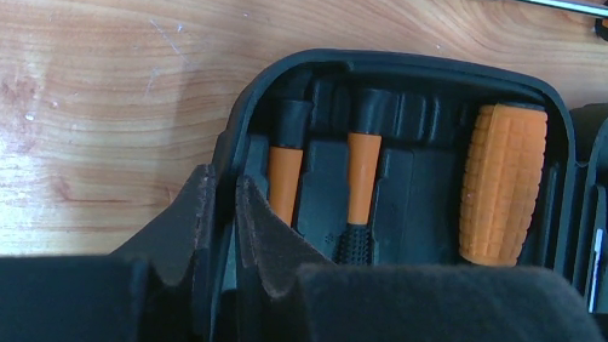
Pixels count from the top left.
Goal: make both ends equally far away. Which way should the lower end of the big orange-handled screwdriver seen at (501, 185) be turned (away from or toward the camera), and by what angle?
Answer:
turn it 4 degrees toward the camera
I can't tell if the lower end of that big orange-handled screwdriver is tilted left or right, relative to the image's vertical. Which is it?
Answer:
left
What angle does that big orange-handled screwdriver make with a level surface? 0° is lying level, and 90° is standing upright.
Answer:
3 degrees
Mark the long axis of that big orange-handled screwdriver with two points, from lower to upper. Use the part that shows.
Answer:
(483, 265) and (519, 106)
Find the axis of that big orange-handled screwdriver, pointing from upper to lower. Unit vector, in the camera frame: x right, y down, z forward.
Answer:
x=-0.20, y=0.97, z=0.13
